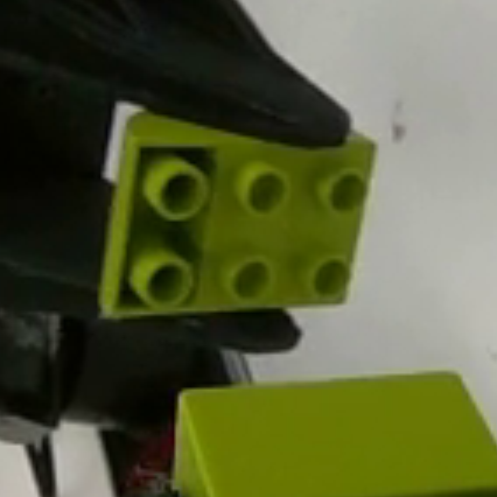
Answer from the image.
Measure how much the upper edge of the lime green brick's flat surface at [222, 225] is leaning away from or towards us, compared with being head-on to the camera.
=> towards by 26 degrees
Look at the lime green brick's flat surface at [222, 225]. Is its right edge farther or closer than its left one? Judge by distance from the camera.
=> farther
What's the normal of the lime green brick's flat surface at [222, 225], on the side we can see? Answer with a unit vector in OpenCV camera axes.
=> (0.32, 0.43, -0.84)
